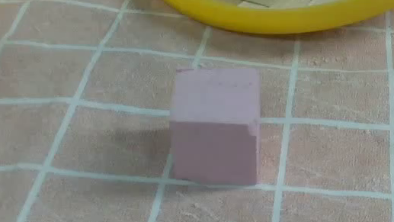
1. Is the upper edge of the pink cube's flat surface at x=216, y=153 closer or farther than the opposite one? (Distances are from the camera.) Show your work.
Normal (right, down, forward): x=-0.14, y=0.65, z=-0.75
Result: closer
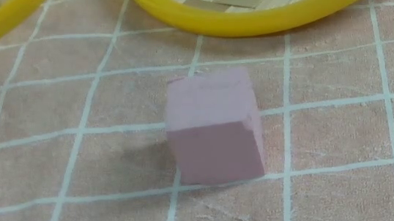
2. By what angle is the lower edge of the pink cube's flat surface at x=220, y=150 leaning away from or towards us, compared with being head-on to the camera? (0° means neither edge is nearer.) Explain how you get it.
Normal (right, down, forward): x=-0.06, y=0.67, z=-0.74
Result: 45 deg away from us
